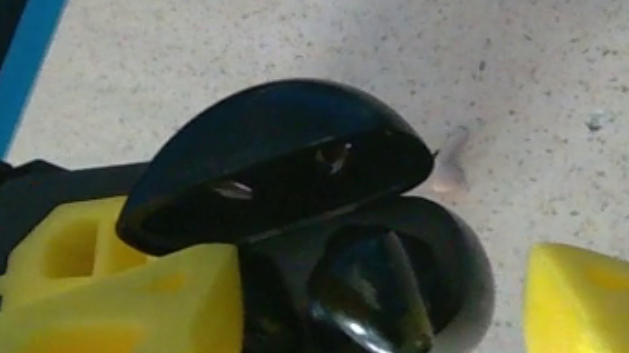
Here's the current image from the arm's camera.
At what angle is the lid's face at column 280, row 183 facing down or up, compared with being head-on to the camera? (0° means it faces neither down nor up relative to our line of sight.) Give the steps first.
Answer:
Normal (right, down, forward): [0.05, 0.82, -0.57]
Result: Down by 55°
